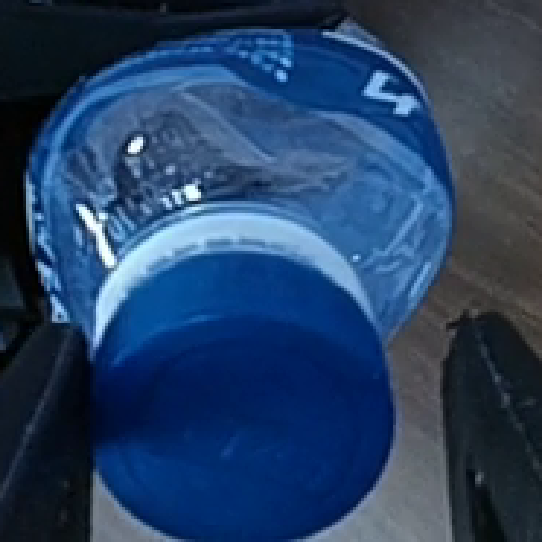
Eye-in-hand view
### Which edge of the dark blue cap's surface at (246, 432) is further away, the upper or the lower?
Lower

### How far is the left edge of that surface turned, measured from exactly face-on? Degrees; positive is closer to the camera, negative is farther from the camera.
1

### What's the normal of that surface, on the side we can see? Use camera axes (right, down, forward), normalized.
[0.03, 0.36, -0.93]

